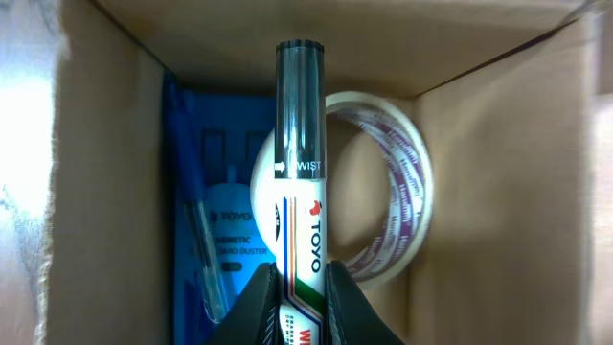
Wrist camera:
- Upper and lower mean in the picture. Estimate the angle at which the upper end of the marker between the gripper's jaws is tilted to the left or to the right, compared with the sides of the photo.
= 0 deg
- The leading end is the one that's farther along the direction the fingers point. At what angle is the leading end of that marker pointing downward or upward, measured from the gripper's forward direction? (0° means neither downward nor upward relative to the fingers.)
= 63 deg up
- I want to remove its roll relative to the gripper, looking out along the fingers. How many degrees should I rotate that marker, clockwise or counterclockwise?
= turn it 1 deg CW
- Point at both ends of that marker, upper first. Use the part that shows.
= x=301, y=40 and x=301, y=344
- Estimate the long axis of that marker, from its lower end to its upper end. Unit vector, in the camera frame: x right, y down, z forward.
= x=0.00, y=-1.00, z=0.03
